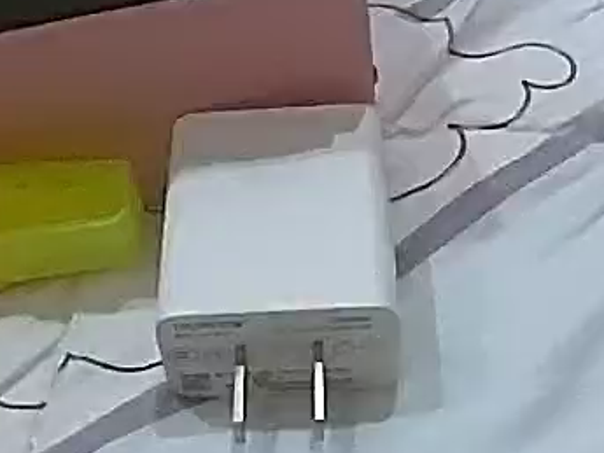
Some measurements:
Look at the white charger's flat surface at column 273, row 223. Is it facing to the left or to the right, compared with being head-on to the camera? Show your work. Normal (right, down, forward): x=-0.09, y=-0.69, z=-0.72
Result: left
